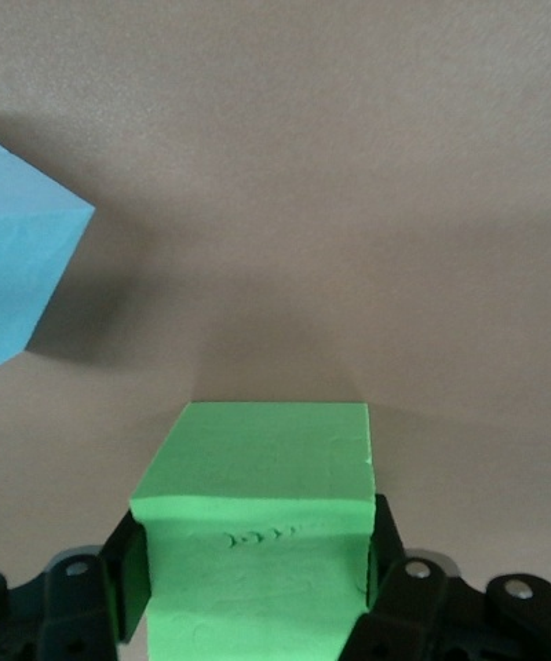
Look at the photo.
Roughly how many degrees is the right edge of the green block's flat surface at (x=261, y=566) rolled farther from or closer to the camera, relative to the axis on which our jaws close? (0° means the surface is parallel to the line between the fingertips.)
Closer to the camera by 3°
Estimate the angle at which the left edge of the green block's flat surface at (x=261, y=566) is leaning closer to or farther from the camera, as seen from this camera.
Farther from the camera by 7°
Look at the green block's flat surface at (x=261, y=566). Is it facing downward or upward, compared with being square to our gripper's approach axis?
Downward
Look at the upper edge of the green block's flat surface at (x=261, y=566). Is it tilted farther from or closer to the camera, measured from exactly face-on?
Closer to the camera
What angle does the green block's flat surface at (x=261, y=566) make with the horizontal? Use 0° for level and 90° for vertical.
3°
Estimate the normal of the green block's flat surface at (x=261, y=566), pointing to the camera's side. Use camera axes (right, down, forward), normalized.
(-0.08, 0.22, -0.97)
